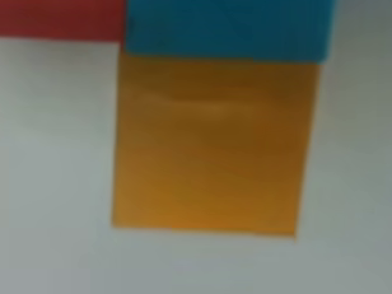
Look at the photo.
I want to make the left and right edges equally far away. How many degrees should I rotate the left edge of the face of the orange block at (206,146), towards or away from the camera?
Turn it 2 degrees away from the camera
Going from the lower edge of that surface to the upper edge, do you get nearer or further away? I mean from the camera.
Nearer
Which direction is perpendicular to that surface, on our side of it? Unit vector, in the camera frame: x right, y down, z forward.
[0.02, 0.44, -0.90]
